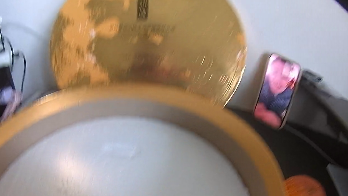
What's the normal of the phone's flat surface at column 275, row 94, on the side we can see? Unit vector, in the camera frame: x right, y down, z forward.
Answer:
x=-0.56, y=0.10, z=-0.82
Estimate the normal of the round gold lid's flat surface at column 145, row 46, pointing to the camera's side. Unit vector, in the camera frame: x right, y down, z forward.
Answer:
x=0.00, y=0.07, z=-1.00
